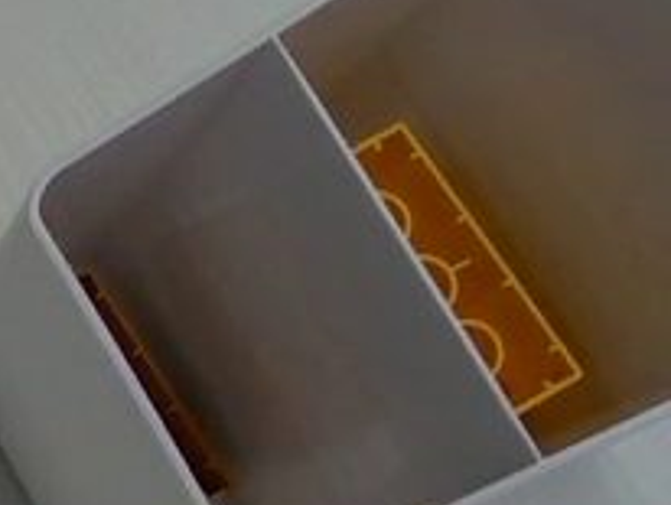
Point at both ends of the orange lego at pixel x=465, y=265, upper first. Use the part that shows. x=377, y=135 and x=554, y=399
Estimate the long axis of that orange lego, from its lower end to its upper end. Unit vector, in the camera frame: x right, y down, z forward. (-0.54, -0.84, 0.10)
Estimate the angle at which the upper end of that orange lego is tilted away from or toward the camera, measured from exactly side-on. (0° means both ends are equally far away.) away by 3 degrees
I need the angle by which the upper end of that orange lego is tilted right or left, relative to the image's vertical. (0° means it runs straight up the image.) left by 34 degrees
